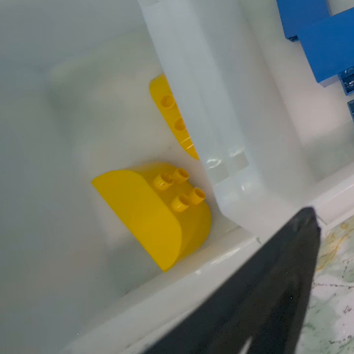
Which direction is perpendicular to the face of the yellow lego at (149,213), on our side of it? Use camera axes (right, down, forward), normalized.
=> (-0.47, 0.11, -0.88)
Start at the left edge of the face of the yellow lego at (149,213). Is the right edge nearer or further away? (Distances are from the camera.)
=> Nearer.
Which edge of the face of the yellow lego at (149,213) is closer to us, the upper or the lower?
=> The upper edge.
